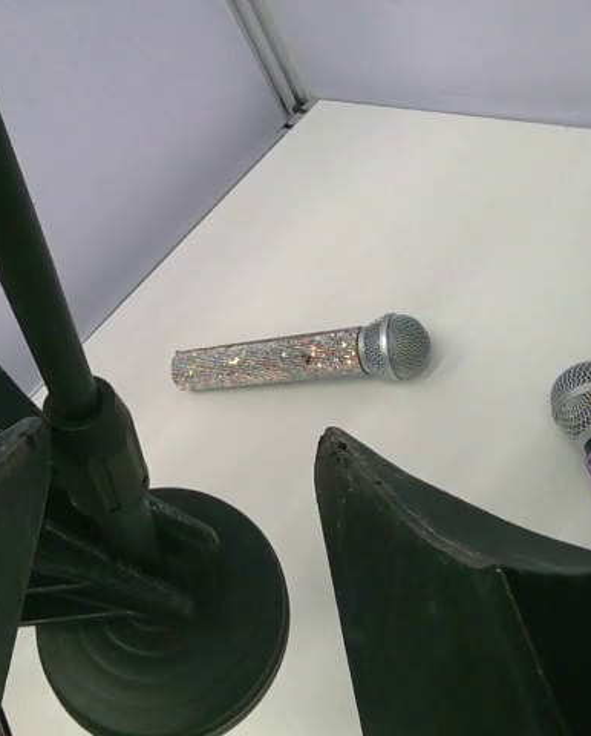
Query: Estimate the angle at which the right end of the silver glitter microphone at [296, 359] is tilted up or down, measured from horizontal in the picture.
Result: 7 deg up
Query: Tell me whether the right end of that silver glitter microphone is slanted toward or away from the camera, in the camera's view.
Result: Toward the camera
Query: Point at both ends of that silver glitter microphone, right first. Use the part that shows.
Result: [429, 342] and [171, 375]
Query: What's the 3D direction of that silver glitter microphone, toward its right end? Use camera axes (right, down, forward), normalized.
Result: x=0.87, y=-0.11, z=-0.47
